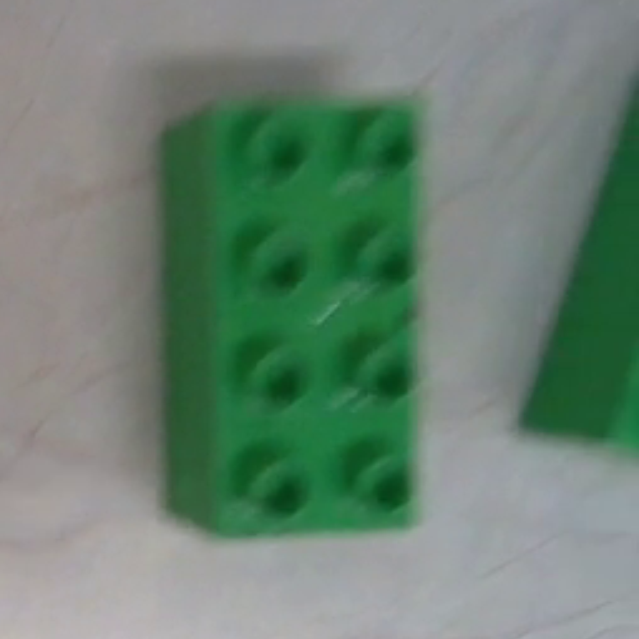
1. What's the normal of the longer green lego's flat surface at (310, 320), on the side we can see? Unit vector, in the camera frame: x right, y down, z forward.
x=0.46, y=-0.01, z=-0.89
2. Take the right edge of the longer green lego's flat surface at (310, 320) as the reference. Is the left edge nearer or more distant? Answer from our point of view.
nearer
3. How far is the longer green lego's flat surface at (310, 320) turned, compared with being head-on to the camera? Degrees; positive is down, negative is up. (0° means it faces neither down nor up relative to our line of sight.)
0
